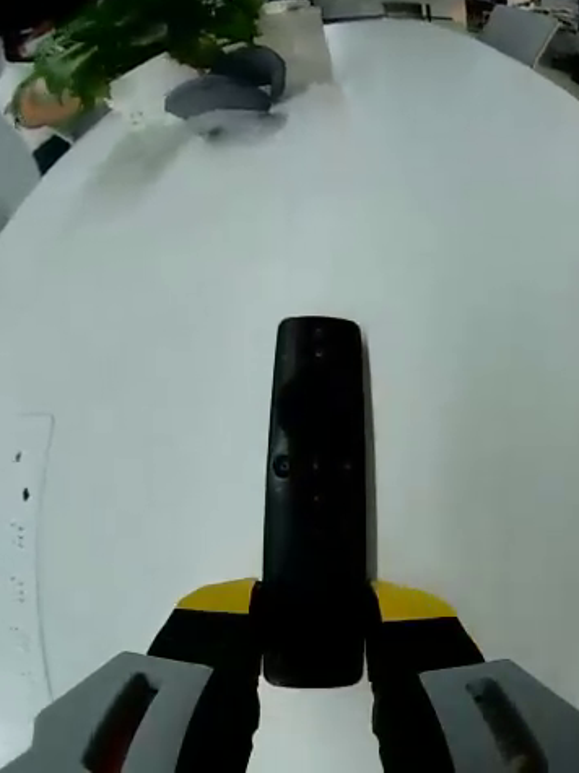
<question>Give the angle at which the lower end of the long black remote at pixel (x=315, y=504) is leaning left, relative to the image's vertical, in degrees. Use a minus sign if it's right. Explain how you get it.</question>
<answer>Ends: lower (x=313, y=688); upper (x=317, y=317)
Result: 1</answer>
